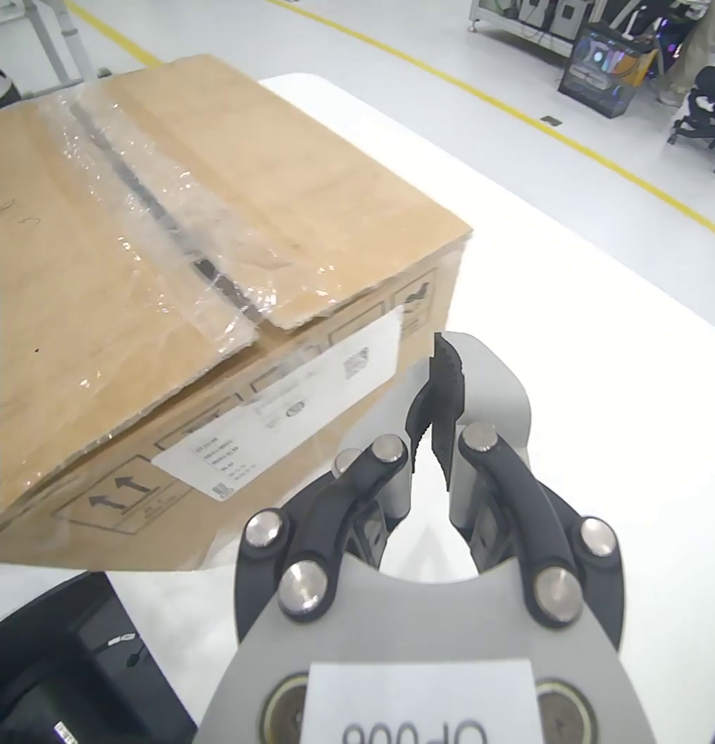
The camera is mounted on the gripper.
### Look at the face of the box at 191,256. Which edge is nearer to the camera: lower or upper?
Lower.

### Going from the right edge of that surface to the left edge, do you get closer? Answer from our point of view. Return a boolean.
False

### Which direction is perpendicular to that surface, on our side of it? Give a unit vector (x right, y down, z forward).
(-0.07, -0.52, -0.85)

